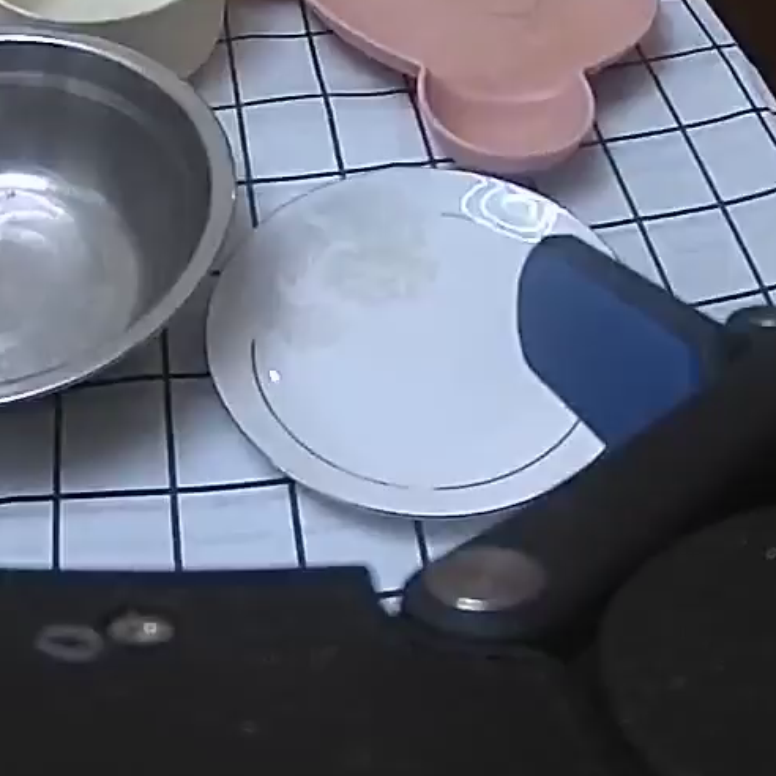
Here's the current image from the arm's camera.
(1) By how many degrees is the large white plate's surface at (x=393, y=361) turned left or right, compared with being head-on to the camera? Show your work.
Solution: Normal (right, down, forward): (0.06, -0.50, -0.87)
Result: 4° right
